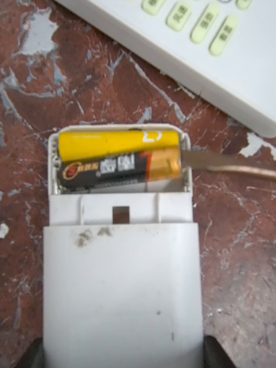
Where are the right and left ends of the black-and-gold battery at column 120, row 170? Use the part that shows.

column 181, row 161 and column 58, row 178

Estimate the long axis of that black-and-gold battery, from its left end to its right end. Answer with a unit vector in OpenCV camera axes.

x=0.99, y=-0.12, z=-0.05

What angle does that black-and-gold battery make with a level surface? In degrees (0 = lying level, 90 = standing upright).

8 deg.

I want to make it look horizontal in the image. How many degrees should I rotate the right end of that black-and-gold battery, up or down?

Turn it 8 deg down.

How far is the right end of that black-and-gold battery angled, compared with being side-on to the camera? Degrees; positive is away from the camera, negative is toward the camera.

-6

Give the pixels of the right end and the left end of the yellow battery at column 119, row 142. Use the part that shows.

column 179, row 137 and column 58, row 148

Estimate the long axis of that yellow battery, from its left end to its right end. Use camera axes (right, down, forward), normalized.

x=1.00, y=-0.08, z=0.02

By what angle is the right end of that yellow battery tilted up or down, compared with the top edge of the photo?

5 deg up.

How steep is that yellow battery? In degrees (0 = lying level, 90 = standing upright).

4 deg.

